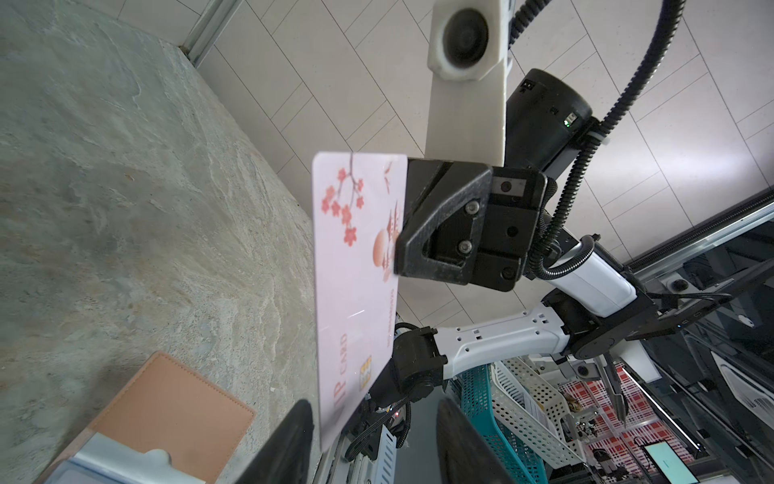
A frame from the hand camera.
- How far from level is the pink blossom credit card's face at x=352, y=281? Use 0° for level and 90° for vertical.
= 45°
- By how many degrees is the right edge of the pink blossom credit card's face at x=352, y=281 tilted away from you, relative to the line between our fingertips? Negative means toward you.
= 60
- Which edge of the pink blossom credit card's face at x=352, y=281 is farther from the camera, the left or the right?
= the right edge
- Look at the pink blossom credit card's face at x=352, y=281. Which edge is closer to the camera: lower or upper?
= the upper edge
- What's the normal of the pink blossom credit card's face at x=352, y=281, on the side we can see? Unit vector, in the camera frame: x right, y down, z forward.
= (0.89, 0.19, -0.43)
